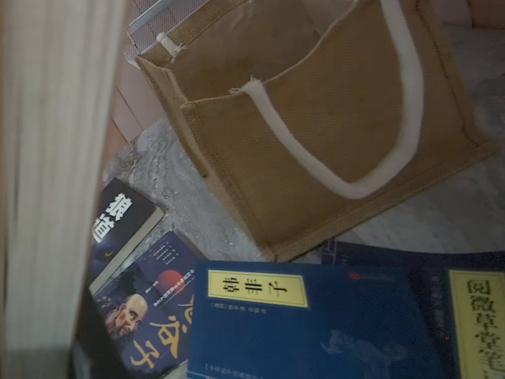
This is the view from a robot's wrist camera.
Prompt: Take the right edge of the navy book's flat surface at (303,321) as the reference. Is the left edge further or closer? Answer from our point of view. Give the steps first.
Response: Normal (right, down, forward): x=-0.28, y=-0.63, z=-0.73
Result: further

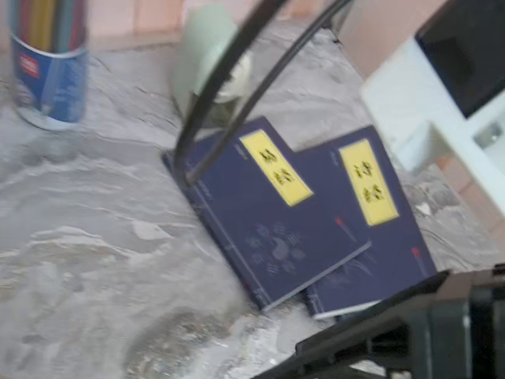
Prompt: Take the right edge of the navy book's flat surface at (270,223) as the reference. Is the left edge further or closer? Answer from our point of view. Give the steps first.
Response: Normal (right, down, forward): x=0.20, y=-0.64, z=-0.74
Result: closer

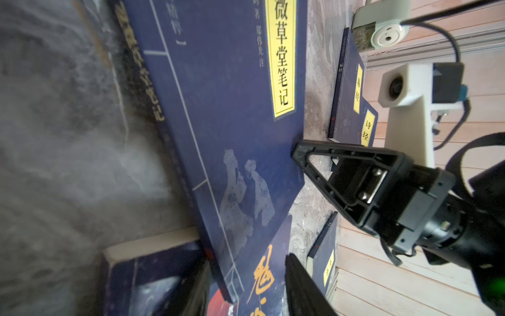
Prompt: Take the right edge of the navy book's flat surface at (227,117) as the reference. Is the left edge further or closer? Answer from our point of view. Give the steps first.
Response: Normal (right, down, forward): x=0.80, y=0.09, z=-0.60
Result: closer

